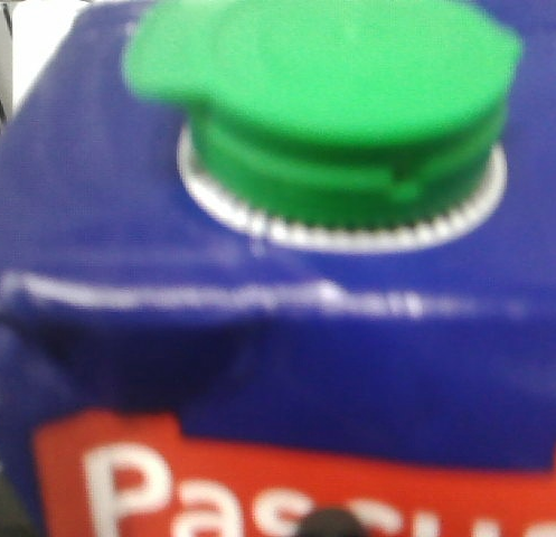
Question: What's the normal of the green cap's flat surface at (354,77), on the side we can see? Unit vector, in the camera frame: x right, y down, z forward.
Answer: x=-0.02, y=-0.48, z=-0.88

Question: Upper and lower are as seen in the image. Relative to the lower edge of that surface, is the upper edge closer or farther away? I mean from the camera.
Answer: farther away

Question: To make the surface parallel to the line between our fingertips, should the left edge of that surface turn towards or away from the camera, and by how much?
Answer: turn it 1° away from the camera

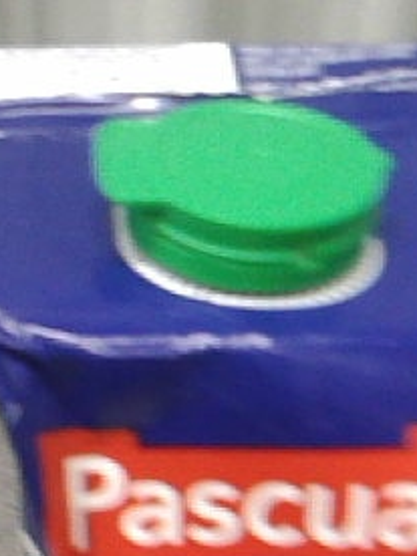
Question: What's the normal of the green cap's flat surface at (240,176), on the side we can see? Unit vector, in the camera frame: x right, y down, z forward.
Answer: x=0.06, y=-0.83, z=-0.56

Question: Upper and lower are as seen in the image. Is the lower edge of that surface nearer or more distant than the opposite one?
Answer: nearer

